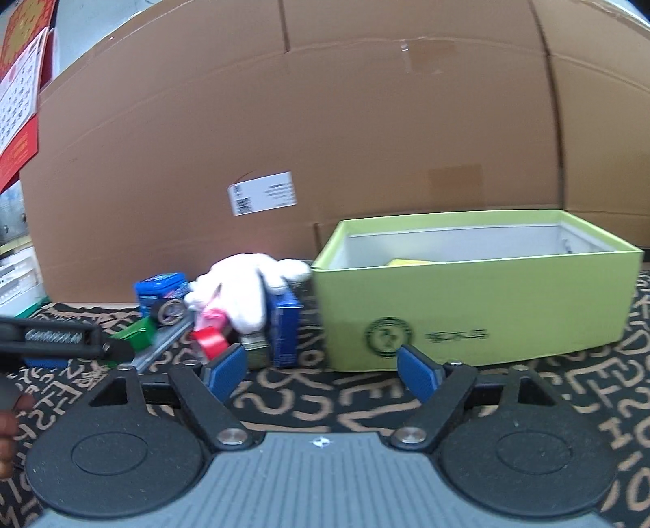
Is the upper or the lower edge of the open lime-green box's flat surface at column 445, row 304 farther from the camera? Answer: the lower edge
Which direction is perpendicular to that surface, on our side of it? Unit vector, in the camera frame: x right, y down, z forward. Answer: (-0.18, 0.36, -0.92)
